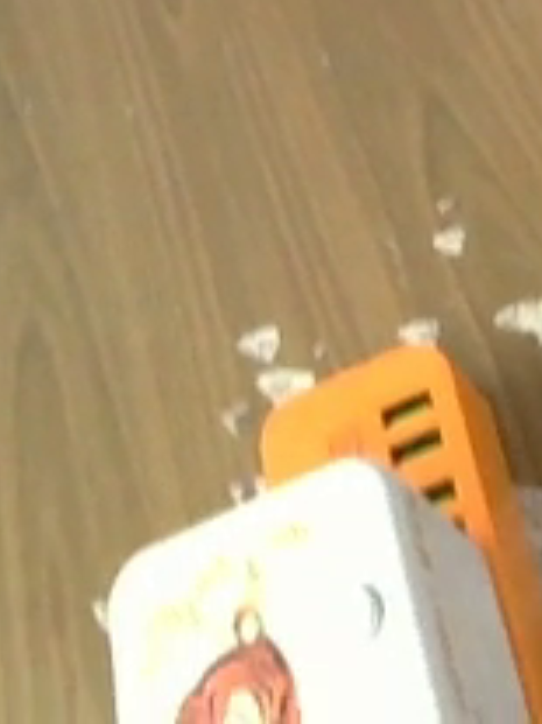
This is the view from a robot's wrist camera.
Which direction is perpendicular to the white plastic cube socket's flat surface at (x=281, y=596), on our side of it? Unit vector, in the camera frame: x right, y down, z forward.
[-0.43, -0.39, -0.82]

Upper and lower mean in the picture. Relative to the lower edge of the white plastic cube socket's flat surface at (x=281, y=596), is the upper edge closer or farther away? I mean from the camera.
farther away

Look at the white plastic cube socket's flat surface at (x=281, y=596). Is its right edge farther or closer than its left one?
closer

